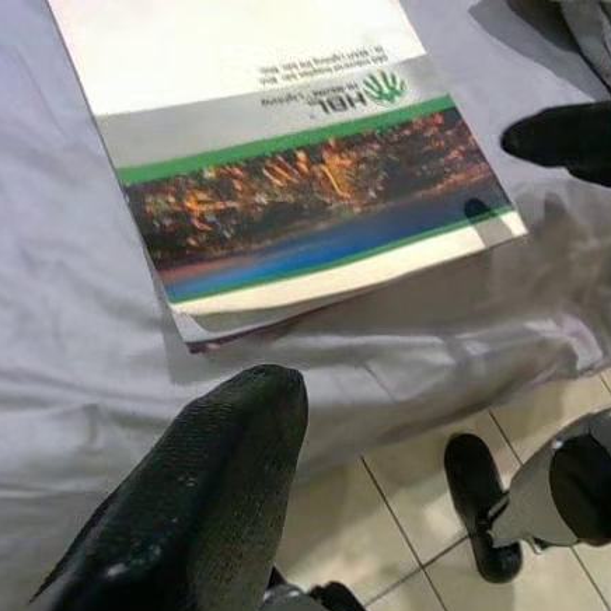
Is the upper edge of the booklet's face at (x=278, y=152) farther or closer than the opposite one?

farther

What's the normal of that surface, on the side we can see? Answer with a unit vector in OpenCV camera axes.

x=0.07, y=-0.29, z=-0.95

